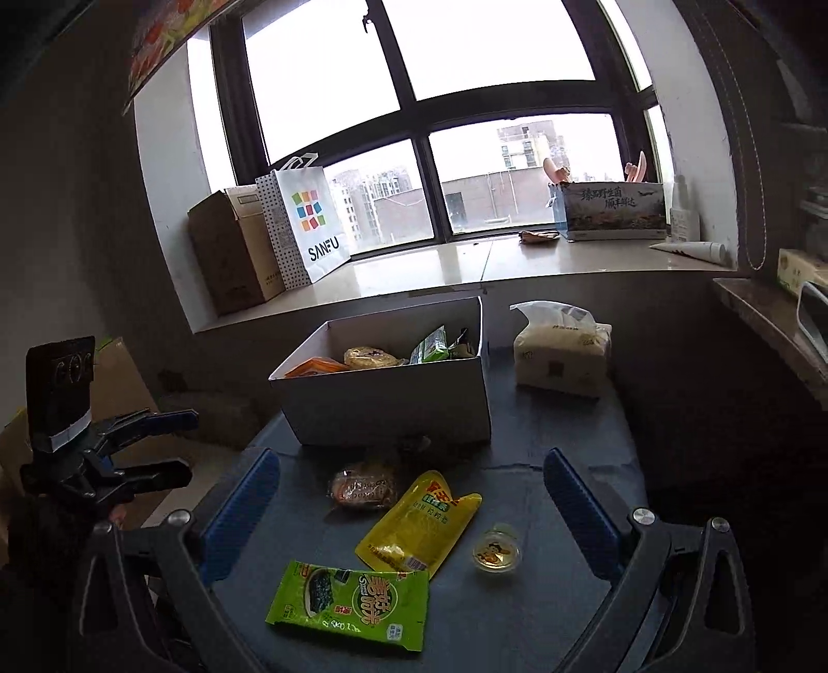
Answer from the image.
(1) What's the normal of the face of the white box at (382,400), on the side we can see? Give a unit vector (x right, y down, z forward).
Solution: [-0.19, 0.42, -0.89]
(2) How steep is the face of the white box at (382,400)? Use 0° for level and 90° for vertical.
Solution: 89 degrees.
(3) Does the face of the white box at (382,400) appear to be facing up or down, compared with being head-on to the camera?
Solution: Down.
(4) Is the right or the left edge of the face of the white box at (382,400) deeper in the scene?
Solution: Left.
